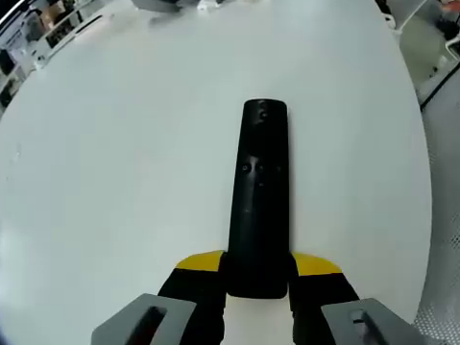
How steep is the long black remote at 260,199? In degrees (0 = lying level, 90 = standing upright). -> 3°.
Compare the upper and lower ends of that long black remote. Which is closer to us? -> Lower.
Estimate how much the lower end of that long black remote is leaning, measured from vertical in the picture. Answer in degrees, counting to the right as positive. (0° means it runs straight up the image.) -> -2
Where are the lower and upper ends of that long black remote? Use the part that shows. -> 255,298 and 264,99
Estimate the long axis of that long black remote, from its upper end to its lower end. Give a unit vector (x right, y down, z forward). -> [-0.10, 0.94, -0.34]
